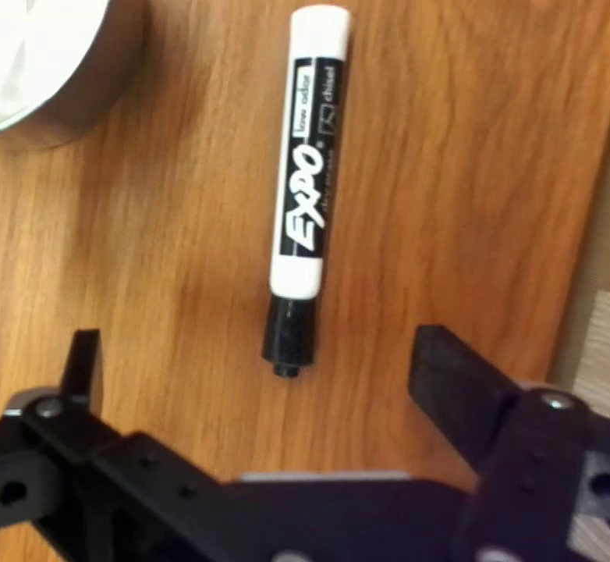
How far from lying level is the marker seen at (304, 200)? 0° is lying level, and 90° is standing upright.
2 deg
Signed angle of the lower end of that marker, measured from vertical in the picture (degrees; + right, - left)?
-6
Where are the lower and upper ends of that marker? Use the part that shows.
(285, 377) and (324, 4)
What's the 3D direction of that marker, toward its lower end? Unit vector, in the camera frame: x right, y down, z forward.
(-0.10, 0.98, 0.17)
